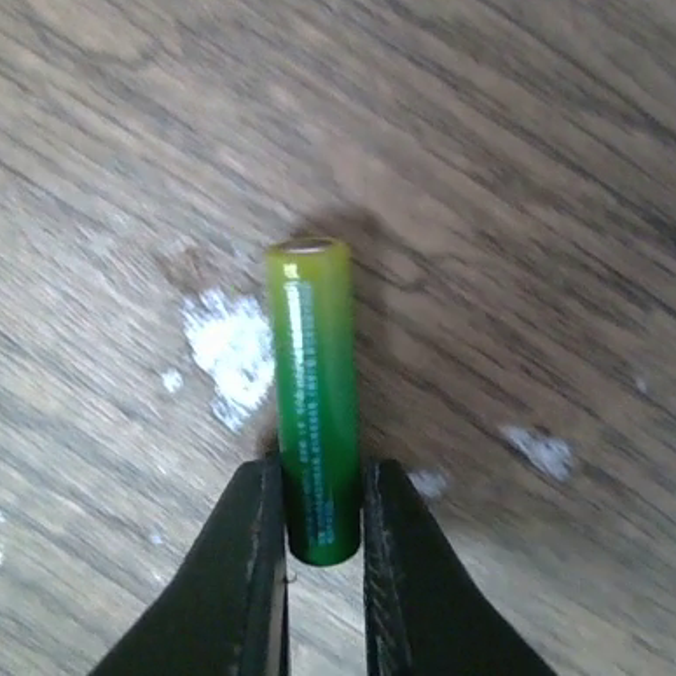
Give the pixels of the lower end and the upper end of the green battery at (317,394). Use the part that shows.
(327,565) and (307,238)

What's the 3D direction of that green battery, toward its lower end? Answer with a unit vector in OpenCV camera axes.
(0.05, 0.94, 0.35)

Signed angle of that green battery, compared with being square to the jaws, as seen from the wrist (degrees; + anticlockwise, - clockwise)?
3

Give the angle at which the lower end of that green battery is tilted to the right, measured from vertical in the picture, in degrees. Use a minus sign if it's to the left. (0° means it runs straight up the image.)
3

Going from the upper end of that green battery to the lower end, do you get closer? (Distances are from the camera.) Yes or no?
no

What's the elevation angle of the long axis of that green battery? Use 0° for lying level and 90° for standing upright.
1 deg

